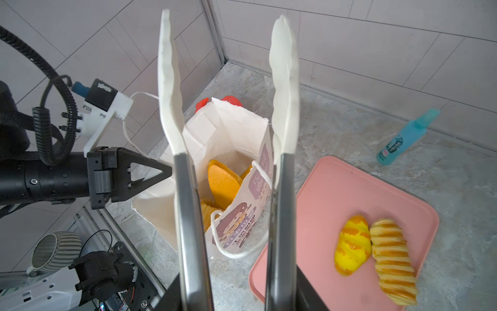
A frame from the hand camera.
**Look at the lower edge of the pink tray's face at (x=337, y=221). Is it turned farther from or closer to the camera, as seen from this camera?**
Closer to the camera.

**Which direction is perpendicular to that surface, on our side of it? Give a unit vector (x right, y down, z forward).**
[-0.18, -0.46, -0.87]

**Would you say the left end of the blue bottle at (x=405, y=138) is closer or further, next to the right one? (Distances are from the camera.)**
Further.

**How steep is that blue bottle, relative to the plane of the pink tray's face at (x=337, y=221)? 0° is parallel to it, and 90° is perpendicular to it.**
86 degrees.

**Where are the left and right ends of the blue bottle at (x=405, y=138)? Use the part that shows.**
(x=379, y=162) and (x=437, y=109)

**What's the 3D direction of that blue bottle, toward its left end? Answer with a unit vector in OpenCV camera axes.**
[0.12, 0.50, 0.86]

